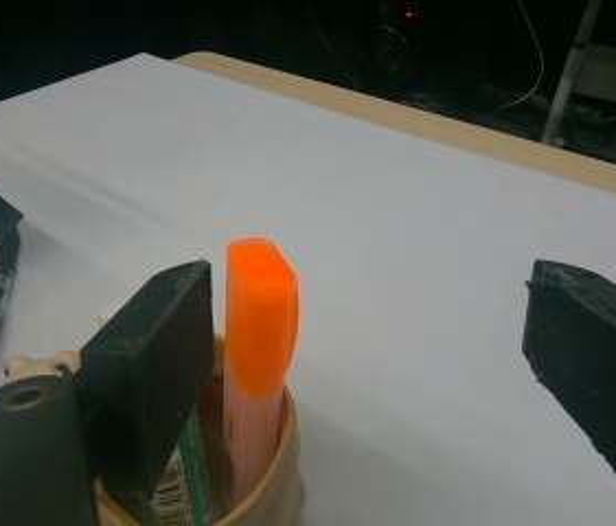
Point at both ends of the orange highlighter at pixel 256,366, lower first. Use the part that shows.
245,507 and 266,240

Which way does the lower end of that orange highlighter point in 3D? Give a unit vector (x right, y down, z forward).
x=-0.12, y=0.85, z=0.51

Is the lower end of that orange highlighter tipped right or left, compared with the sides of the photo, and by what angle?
5° left

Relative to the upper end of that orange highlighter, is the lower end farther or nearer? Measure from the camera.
Farther

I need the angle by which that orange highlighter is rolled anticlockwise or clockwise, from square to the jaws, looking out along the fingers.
7° clockwise

